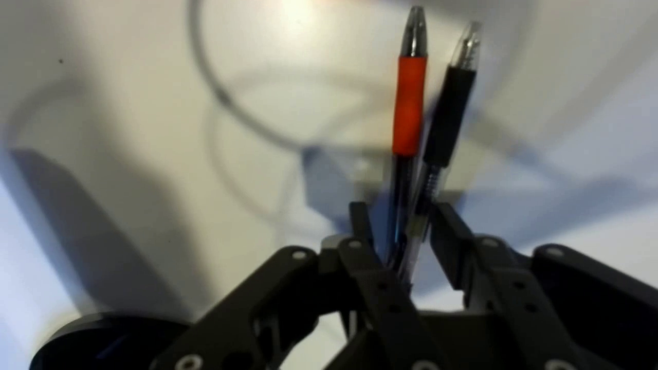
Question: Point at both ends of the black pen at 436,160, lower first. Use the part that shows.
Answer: 401,284 and 475,22

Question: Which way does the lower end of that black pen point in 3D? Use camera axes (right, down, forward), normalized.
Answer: x=-0.15, y=0.91, z=0.38

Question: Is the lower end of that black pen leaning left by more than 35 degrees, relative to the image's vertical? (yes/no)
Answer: no

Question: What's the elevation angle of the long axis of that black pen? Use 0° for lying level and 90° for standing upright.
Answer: 6 degrees

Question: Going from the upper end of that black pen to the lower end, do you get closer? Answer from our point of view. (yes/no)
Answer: no

